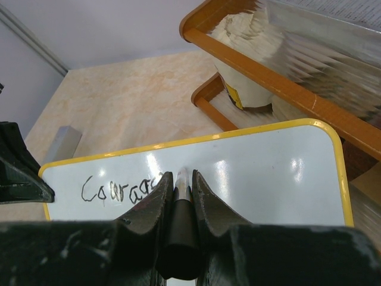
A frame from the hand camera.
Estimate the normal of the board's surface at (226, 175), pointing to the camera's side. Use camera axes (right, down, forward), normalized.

(-0.36, 0.09, -0.93)

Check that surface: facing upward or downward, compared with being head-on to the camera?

Down

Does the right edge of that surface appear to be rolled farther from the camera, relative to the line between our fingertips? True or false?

False

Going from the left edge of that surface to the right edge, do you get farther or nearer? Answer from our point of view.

Nearer

